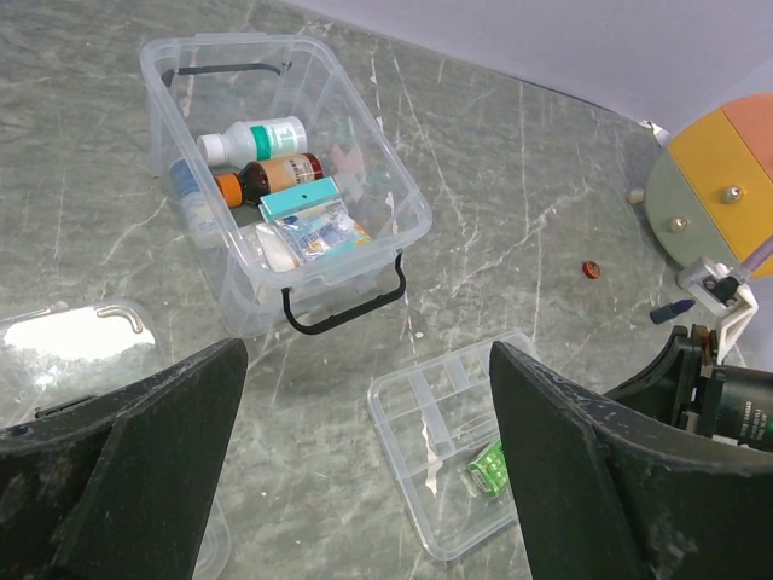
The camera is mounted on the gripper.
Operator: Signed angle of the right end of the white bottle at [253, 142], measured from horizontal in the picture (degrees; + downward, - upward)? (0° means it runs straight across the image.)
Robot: -13
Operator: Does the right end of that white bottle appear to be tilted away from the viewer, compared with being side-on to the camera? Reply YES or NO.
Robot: YES
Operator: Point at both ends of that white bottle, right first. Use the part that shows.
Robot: [305, 131] and [200, 155]
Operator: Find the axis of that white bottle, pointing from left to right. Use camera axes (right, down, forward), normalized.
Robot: [0.85, -0.34, 0.40]
